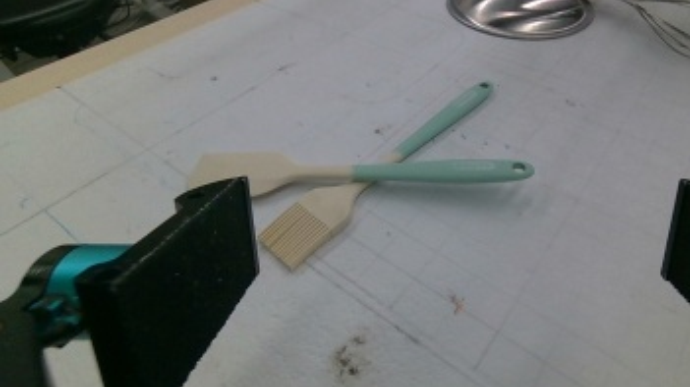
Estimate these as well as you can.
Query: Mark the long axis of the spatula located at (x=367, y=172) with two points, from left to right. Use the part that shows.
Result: (x=187, y=172) and (x=533, y=171)
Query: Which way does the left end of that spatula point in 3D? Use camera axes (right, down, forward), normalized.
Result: [-0.94, -0.01, 0.34]
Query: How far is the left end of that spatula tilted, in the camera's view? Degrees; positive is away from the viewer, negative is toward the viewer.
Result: 20
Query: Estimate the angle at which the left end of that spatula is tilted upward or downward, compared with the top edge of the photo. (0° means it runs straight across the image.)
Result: 0 degrees
